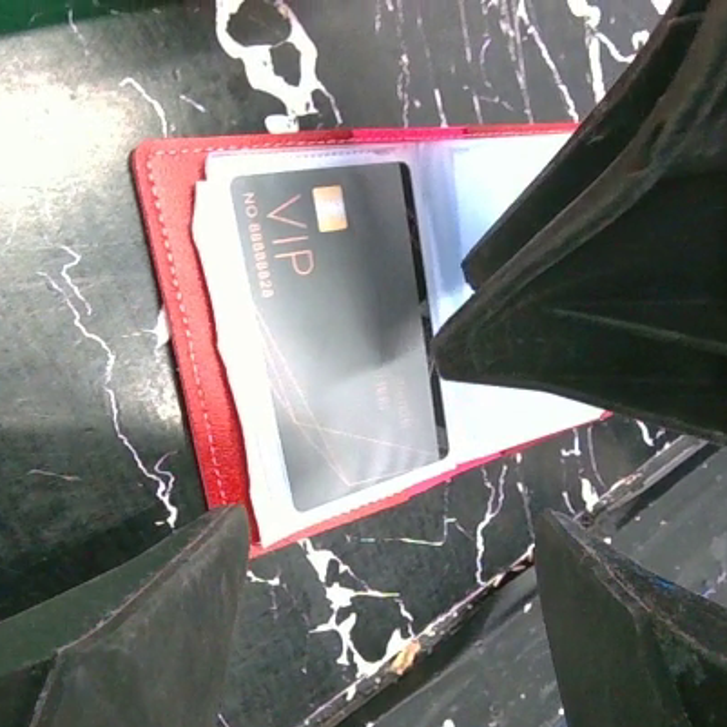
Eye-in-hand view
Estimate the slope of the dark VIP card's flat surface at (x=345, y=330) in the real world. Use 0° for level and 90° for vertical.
3°.
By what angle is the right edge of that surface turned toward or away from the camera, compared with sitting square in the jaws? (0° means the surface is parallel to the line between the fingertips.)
Away by 34°.
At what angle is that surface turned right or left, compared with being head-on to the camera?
Right by 30°.
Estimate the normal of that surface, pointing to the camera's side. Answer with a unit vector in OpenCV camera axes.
(0.52, 0.06, -0.85)
